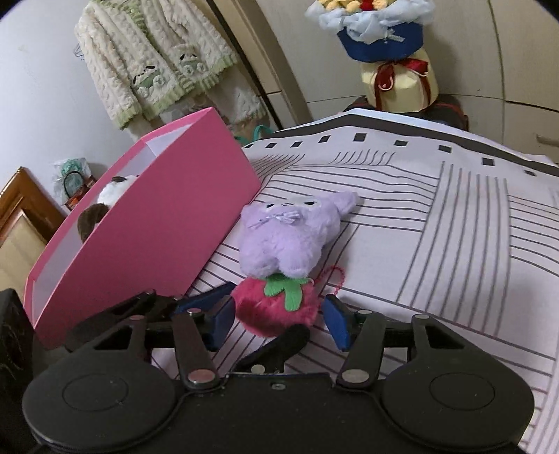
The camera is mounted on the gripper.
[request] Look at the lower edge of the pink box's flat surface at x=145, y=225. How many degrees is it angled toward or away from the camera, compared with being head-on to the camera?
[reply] 7° away from the camera.
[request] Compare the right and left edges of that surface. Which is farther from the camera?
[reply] The right edge.
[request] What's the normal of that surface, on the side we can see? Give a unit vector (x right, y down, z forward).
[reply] [0.78, 0.12, -0.62]
